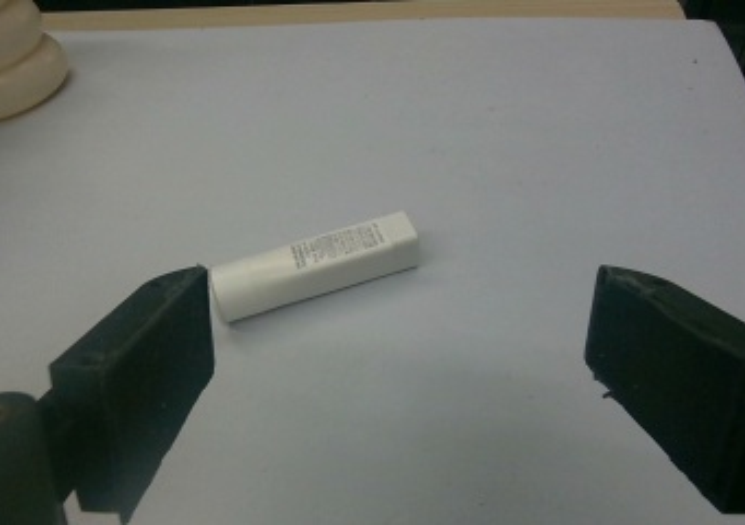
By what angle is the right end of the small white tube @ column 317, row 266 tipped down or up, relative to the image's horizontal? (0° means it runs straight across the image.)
up by 17°
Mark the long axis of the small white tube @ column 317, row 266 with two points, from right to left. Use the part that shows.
column 418, row 236 and column 214, row 297
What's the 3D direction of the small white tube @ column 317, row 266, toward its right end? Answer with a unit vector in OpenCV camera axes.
(0.94, -0.28, 0.17)
